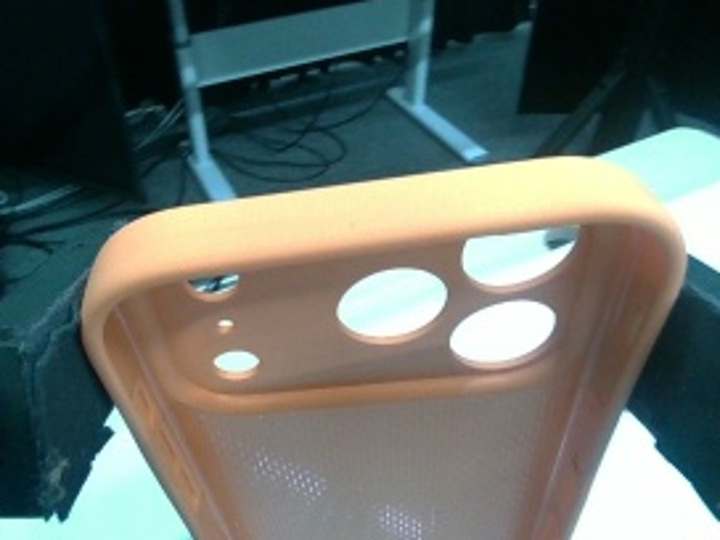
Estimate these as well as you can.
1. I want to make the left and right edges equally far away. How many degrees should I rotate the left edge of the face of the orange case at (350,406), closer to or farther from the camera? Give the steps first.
Normal (right, down, forward): (0.10, 0.60, -0.80)
Result: turn it 7° farther from the camera
